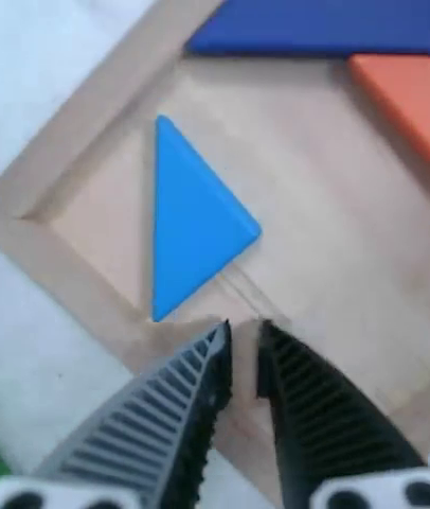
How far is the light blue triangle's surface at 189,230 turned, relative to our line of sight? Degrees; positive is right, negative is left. -14
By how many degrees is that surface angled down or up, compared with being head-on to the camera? 11 deg down
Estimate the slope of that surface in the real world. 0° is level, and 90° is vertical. 3 deg
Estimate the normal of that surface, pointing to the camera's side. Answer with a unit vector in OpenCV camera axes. [-0.18, 0.23, -0.95]
